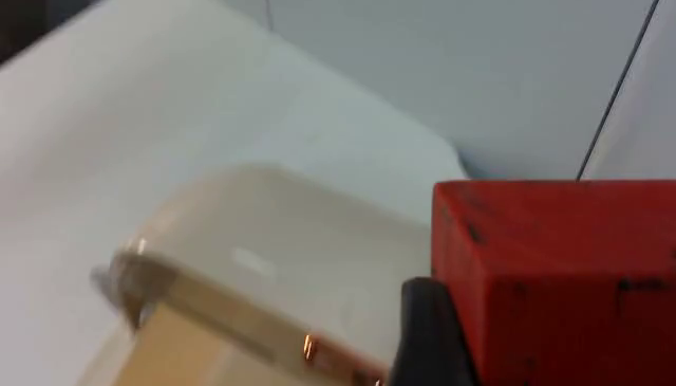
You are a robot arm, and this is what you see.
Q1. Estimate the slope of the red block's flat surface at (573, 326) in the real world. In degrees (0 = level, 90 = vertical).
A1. 44°

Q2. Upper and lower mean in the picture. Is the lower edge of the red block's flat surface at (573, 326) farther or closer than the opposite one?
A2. farther

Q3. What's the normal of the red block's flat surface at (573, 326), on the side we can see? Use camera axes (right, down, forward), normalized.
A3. (-0.05, 0.18, -0.98)

